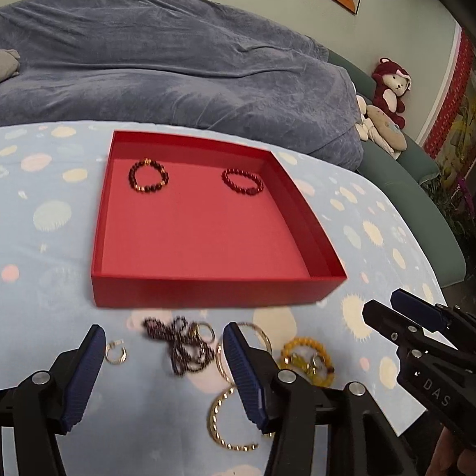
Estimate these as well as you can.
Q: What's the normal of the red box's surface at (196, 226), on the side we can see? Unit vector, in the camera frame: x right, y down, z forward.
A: [0.36, -0.65, -0.67]
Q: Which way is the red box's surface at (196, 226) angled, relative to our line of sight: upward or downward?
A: up
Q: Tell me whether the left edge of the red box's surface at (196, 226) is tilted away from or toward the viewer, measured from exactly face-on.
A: toward
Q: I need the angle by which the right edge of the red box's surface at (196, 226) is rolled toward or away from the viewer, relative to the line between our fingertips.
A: away by 7 degrees
